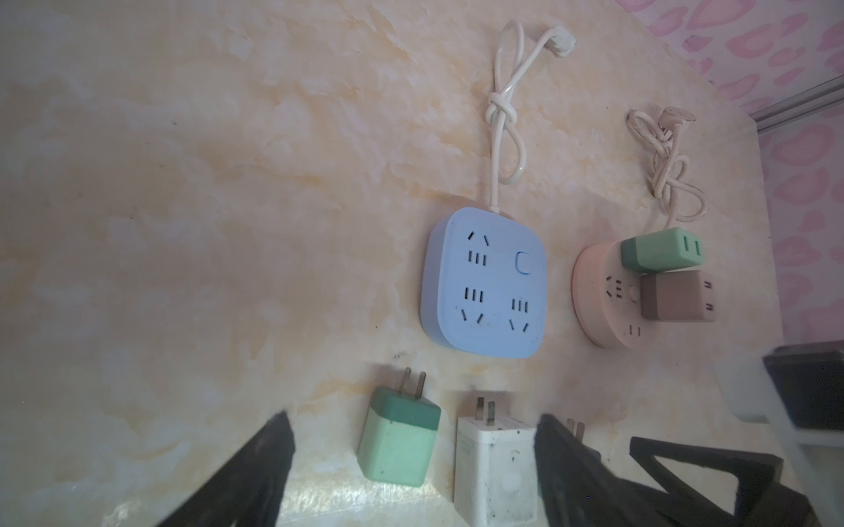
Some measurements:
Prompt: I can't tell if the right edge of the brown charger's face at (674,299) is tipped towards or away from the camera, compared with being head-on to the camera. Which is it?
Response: Towards

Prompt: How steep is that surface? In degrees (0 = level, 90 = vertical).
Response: 89 degrees

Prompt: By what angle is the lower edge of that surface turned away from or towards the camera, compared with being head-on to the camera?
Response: Towards by 3 degrees

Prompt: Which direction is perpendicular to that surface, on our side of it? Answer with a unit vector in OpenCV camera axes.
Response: x=-0.90, y=-0.12, z=-0.41

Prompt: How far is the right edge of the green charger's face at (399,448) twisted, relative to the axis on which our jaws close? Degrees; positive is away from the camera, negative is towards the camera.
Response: 21

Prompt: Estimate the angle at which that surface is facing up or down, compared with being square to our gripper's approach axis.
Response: Up by 33 degrees

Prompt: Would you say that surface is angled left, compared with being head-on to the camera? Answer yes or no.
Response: No

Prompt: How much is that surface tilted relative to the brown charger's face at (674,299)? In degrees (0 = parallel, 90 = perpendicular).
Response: 89 degrees

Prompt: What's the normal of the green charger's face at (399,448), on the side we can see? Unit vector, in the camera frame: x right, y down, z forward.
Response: x=0.41, y=-0.10, z=-0.91

